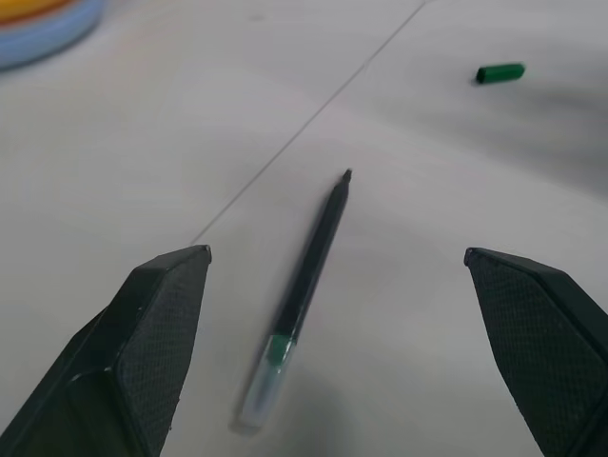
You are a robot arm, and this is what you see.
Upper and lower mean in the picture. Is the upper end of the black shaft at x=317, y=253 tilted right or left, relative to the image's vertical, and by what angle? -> 22 degrees right
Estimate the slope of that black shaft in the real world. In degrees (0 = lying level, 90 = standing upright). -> 2 degrees
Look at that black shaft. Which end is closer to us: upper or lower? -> the lower end
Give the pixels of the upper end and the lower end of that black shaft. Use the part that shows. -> x=350, y=169 and x=282, y=337
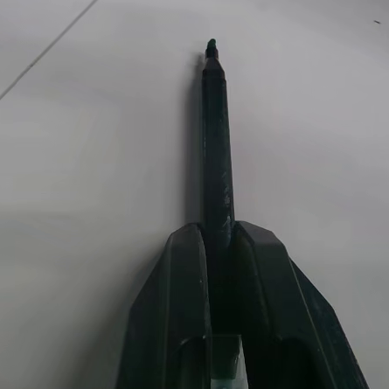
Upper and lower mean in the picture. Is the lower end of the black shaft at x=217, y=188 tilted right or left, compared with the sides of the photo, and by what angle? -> 2 degrees right
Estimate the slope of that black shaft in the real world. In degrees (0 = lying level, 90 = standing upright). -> 1 degree
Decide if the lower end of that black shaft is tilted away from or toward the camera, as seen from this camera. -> toward the camera
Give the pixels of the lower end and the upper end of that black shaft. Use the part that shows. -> x=221, y=331 and x=212, y=39
